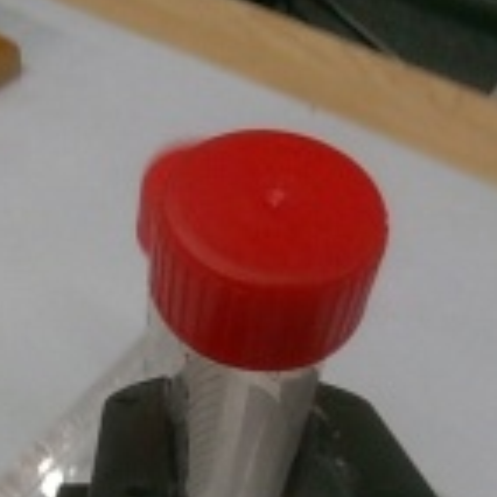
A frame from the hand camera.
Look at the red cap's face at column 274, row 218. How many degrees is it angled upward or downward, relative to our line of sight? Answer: Up by 40°
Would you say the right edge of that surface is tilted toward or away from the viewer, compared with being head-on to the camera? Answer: Away
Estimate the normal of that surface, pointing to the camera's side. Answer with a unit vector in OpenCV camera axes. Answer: x=0.18, y=-0.60, z=-0.78
